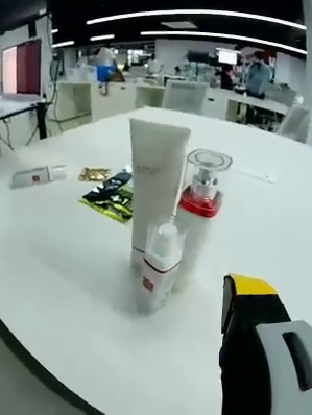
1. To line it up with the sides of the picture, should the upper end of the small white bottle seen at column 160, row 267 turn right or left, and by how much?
turn it left by 14 degrees
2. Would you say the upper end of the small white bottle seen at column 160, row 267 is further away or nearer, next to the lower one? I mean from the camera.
nearer
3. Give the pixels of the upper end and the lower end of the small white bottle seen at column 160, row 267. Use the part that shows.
column 170, row 222 and column 148, row 312
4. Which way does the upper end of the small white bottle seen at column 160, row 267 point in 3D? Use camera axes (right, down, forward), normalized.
(0.11, -0.85, -0.52)
